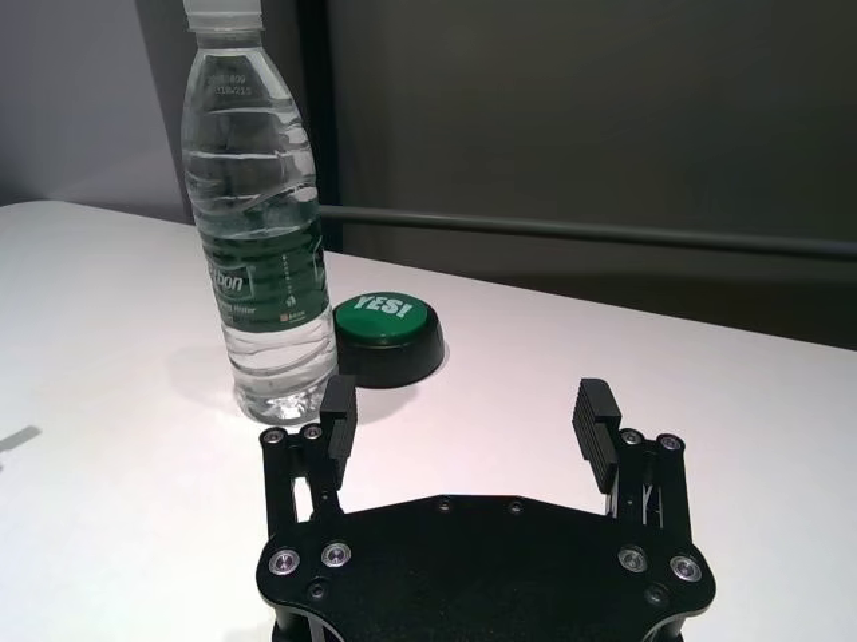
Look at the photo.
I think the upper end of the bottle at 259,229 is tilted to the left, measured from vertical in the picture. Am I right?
Yes
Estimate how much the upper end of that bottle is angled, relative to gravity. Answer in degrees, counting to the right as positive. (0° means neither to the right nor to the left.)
2
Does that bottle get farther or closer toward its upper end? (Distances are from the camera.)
Closer
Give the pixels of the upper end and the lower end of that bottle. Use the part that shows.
220,0 and 293,424
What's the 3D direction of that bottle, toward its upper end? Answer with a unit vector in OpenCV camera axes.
(0.01, -0.85, -0.53)
